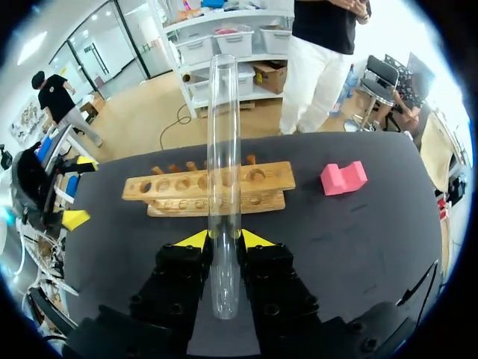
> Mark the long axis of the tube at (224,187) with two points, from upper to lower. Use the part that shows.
(223,54) and (228,319)
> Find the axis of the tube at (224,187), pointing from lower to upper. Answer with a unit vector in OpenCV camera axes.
x=-0.02, y=-1.00, z=0.06
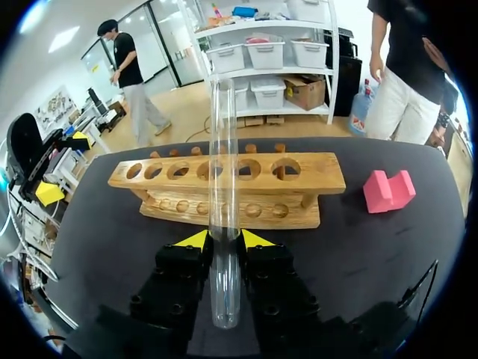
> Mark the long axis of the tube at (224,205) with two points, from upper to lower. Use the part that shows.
(224,79) and (227,328)
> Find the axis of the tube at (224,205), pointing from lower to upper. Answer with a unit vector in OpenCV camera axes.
x=-0.03, y=-0.98, z=0.19
